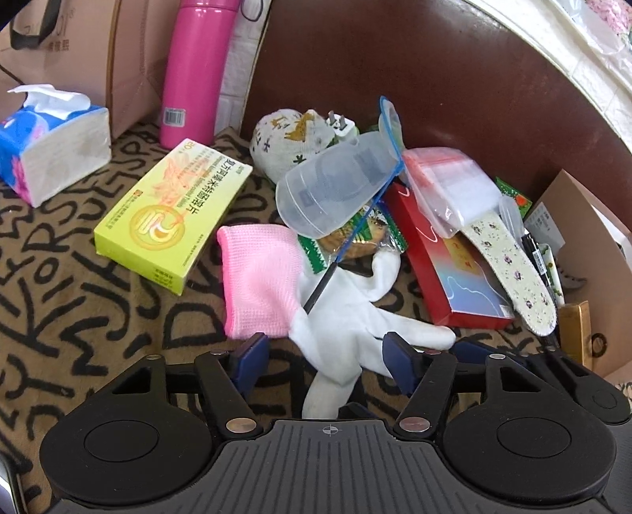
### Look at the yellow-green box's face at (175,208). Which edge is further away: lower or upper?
upper

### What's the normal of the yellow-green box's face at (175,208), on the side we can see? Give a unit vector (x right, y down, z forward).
(0.44, -0.56, -0.70)

